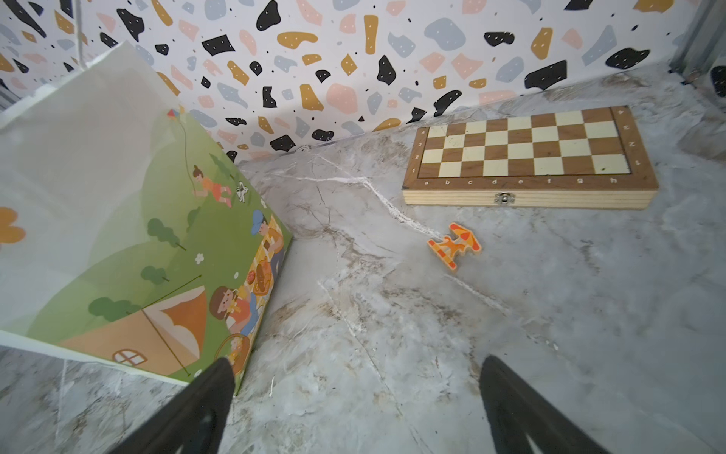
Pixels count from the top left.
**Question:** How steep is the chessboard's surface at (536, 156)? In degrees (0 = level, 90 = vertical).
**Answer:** 0 degrees

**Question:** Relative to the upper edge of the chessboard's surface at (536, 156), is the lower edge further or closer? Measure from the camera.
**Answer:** closer

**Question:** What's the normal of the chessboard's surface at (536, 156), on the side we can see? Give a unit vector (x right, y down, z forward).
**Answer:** (-0.31, -0.58, -0.75)

